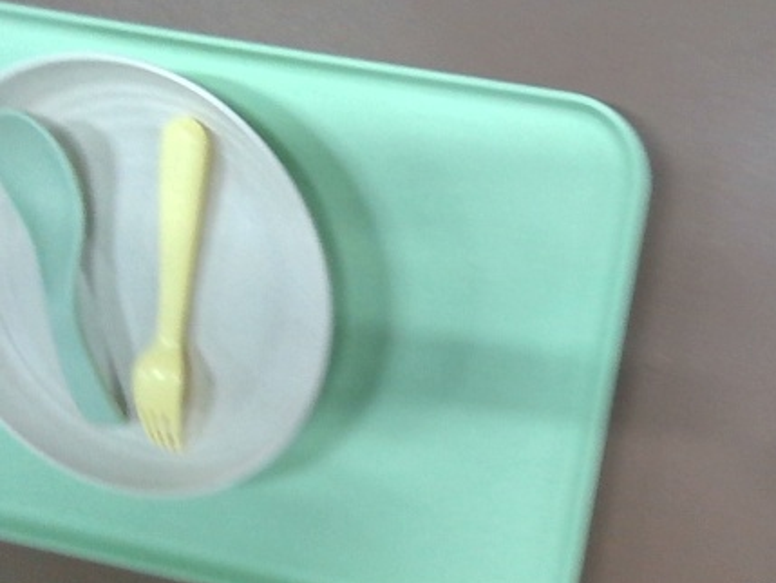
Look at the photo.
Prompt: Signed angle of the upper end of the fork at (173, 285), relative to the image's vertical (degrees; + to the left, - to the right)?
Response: -6

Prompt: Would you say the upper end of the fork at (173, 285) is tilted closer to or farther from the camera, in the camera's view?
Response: Closer.

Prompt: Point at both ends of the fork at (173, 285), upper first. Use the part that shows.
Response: (192, 117) and (156, 451)

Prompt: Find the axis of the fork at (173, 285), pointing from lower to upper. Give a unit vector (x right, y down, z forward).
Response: (0.18, -0.96, -0.23)

